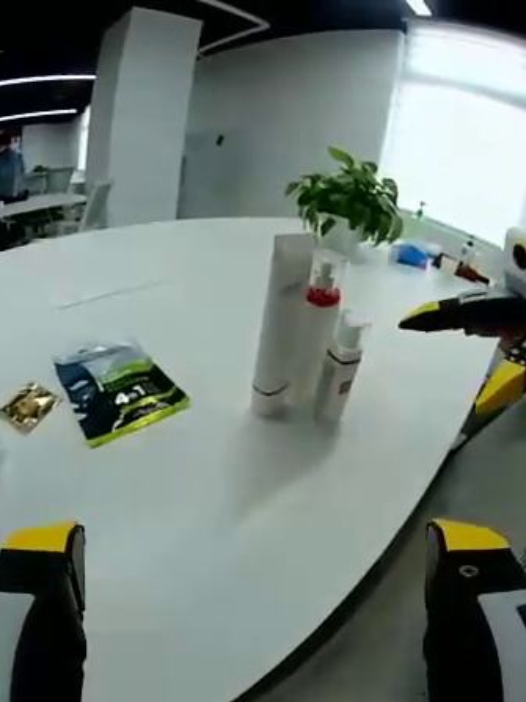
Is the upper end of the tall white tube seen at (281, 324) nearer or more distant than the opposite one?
nearer
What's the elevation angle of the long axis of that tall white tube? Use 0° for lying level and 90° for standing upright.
88°
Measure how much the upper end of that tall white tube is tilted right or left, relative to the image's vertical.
9° right
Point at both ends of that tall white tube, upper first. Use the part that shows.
(295, 232) and (266, 416)
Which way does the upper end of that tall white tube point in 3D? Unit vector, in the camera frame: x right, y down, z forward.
(0.12, -0.85, -0.51)
